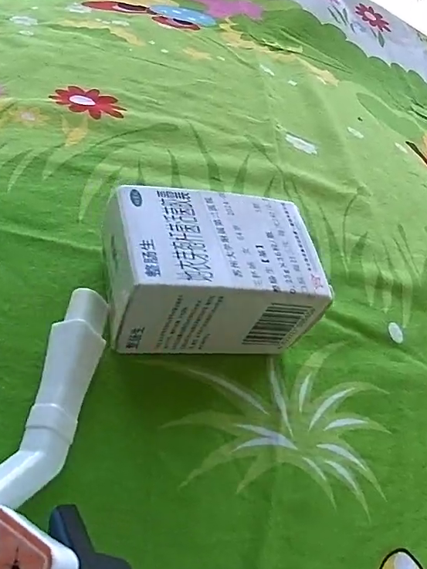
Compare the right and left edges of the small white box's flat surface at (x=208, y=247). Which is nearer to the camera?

the left edge

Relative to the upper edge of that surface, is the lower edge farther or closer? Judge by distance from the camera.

closer

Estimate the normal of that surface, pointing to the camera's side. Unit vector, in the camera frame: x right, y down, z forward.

x=0.34, y=-0.57, z=-0.75

